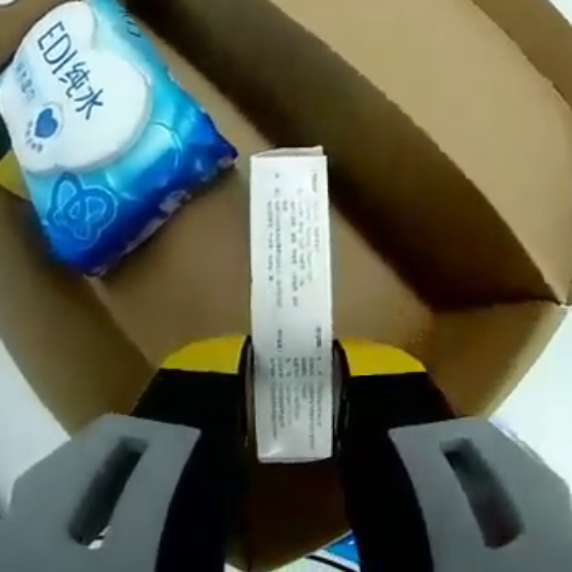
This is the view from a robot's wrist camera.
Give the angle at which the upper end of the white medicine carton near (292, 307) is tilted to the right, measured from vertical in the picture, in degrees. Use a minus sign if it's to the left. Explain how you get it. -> Ends: upper (290, 148); lower (292, 463)
Result: 0
